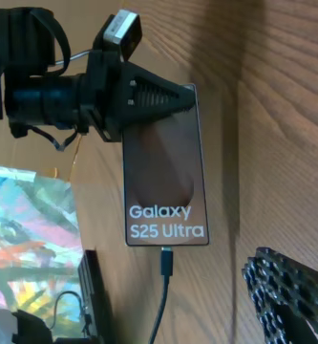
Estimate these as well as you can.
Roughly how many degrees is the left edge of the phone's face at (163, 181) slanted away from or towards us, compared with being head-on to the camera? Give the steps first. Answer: Normal (right, down, forward): [0.02, -0.24, -0.97]
Result: towards us by 2 degrees
